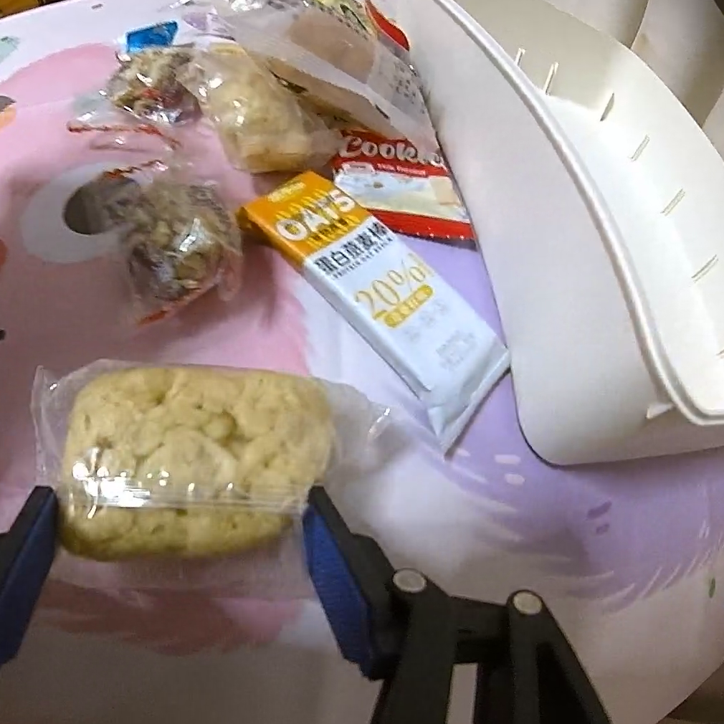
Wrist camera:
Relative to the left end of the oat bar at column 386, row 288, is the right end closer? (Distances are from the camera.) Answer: Yes.
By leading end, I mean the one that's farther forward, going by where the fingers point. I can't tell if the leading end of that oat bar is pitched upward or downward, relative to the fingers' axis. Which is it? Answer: Upward.
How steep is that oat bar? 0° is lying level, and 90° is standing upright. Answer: 1°.
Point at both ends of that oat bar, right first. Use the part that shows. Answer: column 493, row 408 and column 264, row 181
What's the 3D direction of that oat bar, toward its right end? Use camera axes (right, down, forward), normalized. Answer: x=0.68, y=0.73, z=-0.12
